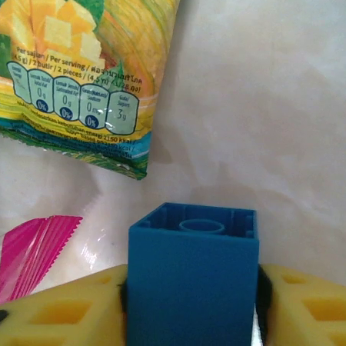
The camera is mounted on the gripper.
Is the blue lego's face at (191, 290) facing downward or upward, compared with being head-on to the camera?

Down.

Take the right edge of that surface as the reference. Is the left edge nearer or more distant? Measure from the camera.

More distant.

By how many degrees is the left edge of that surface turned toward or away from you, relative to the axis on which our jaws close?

8 degrees away.

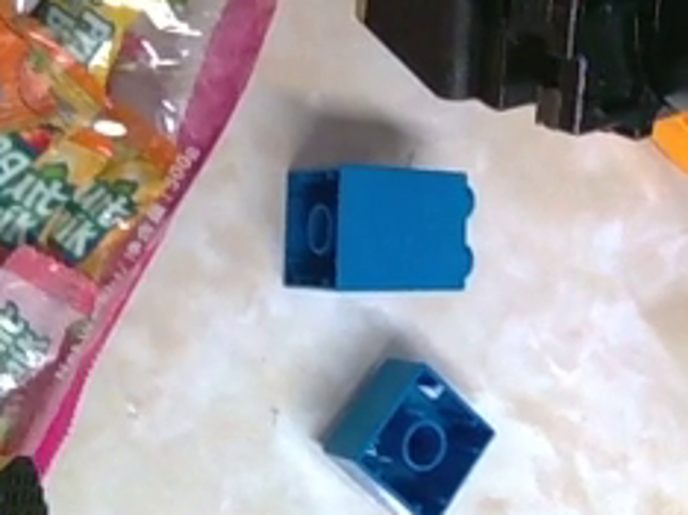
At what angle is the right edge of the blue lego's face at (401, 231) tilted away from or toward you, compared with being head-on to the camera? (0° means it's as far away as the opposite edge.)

29 degrees away.

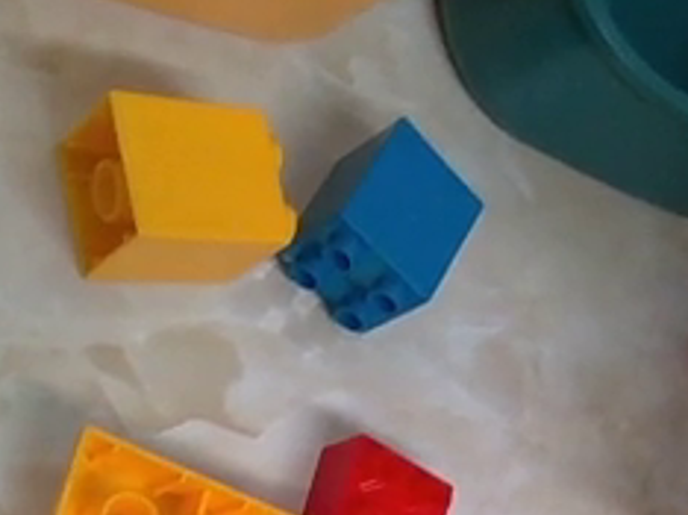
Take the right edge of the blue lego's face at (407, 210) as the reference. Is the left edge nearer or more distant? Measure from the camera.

Nearer.

